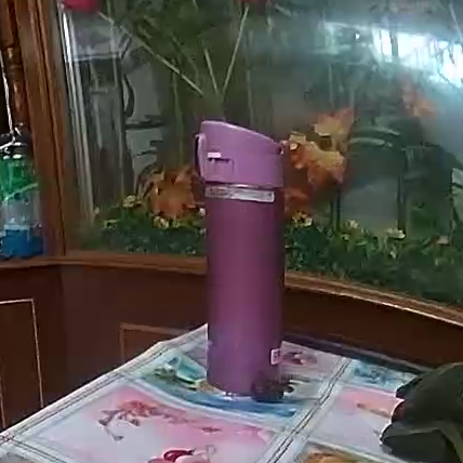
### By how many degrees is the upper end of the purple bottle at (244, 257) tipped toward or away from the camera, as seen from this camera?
7 degrees toward

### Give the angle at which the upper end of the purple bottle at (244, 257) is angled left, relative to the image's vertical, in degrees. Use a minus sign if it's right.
2

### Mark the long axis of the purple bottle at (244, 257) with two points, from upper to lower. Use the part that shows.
(235, 121) and (245, 394)

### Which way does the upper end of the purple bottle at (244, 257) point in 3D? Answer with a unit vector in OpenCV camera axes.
x=0.00, y=-1.00, z=-0.08

